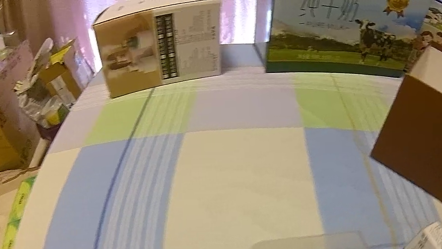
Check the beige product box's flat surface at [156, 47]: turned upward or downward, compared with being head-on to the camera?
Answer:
downward
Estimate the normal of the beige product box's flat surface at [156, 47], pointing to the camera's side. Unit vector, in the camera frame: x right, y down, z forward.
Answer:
[0.19, 0.61, -0.77]
